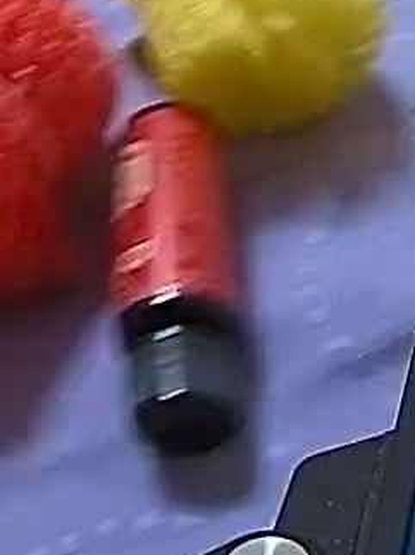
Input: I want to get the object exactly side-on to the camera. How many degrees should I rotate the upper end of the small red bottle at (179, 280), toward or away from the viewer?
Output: turn it toward the viewer by 35°
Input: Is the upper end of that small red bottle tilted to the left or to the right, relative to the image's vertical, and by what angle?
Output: to the left by 4°
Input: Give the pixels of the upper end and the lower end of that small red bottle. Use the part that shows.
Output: (169, 102) and (196, 458)
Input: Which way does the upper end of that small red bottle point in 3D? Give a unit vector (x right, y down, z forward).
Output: x=-0.07, y=-0.82, z=0.56
